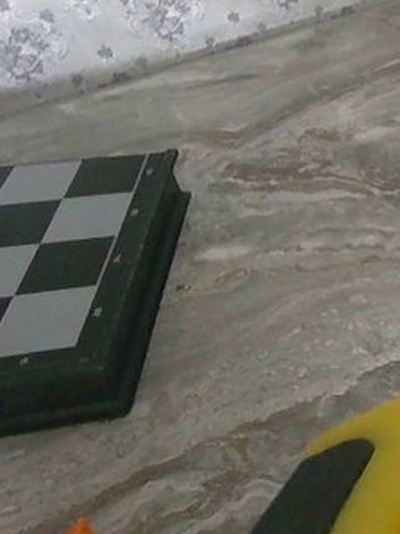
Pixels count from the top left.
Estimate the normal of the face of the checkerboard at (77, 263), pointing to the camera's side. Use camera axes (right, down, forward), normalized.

[-0.24, -0.69, -0.68]

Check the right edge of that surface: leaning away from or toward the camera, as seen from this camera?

Toward

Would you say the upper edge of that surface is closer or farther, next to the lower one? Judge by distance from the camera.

Farther

